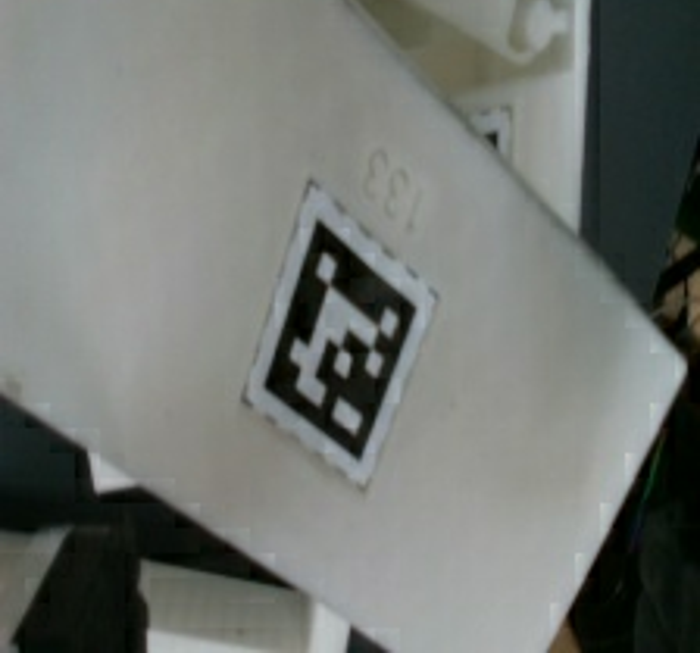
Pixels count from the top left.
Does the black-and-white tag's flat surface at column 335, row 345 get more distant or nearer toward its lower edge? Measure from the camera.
more distant

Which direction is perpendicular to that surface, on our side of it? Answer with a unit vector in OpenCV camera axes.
(0.10, 0.43, -0.90)

